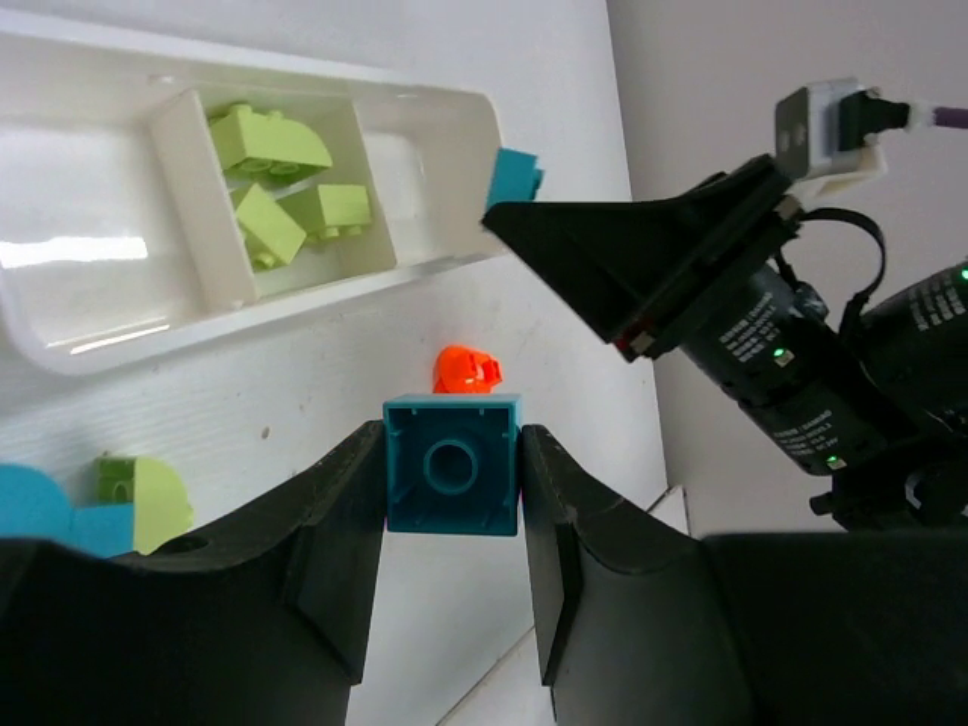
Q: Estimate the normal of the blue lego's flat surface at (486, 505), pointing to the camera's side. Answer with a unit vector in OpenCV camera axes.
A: x=-0.08, y=-0.07, z=-0.99
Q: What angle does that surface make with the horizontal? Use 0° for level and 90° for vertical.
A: 60°
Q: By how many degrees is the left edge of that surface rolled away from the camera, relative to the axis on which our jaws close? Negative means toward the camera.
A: 4
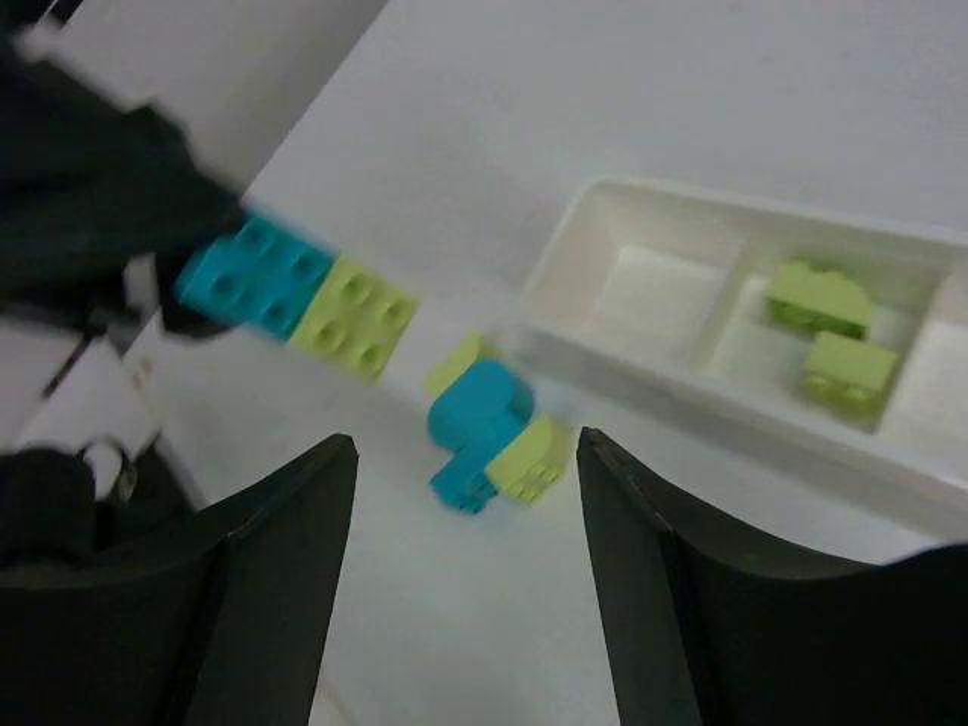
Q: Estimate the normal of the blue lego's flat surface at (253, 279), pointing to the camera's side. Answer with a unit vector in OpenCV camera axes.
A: x=0.50, y=0.26, z=-0.83
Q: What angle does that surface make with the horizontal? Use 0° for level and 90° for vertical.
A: 71°
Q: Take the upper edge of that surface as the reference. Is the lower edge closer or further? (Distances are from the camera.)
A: Further
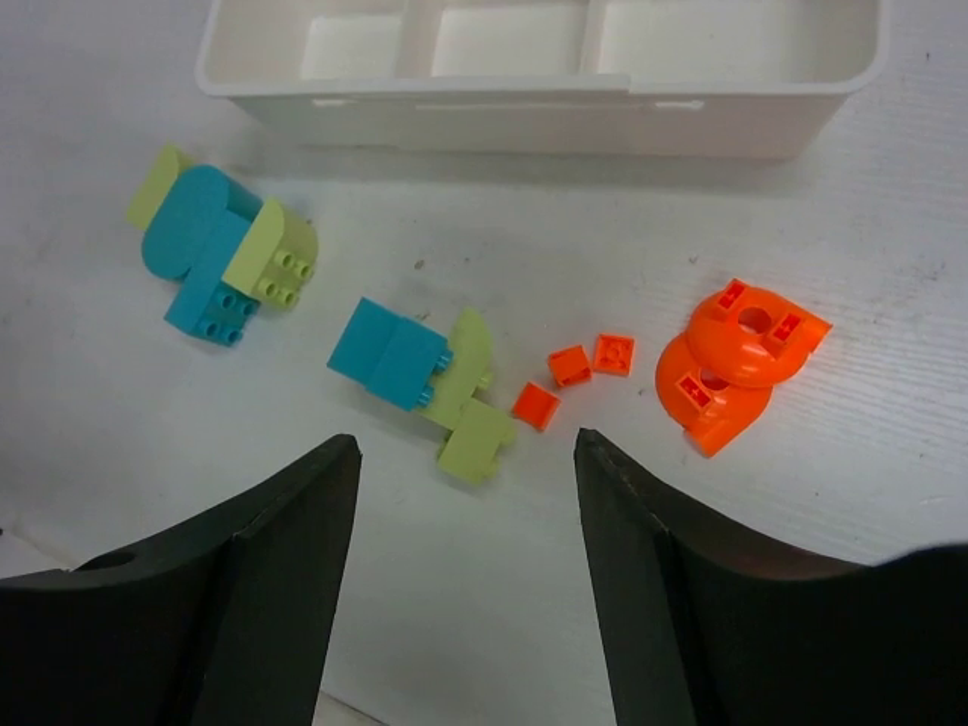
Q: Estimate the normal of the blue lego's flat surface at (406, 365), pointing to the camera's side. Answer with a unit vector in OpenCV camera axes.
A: x=0.08, y=-0.04, z=-1.00
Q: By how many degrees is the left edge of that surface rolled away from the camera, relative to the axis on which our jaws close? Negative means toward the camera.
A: -5
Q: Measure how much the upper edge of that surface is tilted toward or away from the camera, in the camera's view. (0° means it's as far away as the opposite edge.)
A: Away by 2°
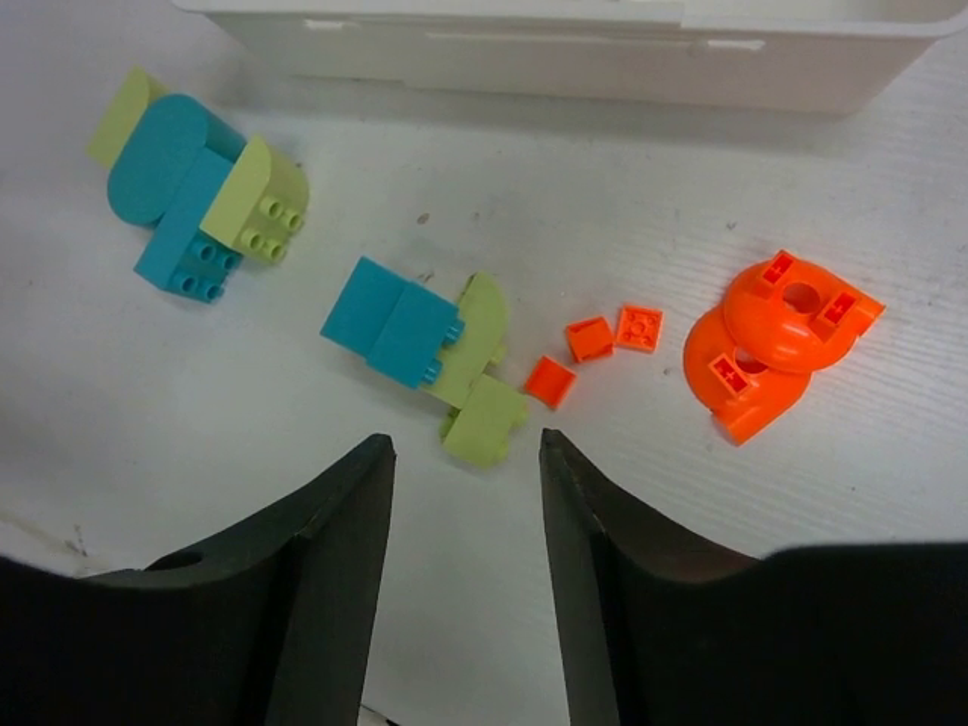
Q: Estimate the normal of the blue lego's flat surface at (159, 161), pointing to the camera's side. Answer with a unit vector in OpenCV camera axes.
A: x=-0.22, y=-0.09, z=-0.97
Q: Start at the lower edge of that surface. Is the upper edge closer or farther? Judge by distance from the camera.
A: Farther
